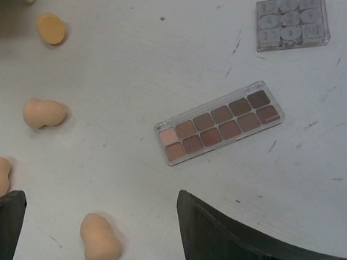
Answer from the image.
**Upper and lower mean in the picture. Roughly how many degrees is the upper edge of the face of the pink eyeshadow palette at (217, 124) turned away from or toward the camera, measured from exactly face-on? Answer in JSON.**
{"direction": "away", "degrees": 27}

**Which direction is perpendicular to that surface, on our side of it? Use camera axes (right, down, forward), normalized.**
(-0.15, -0.43, -0.89)

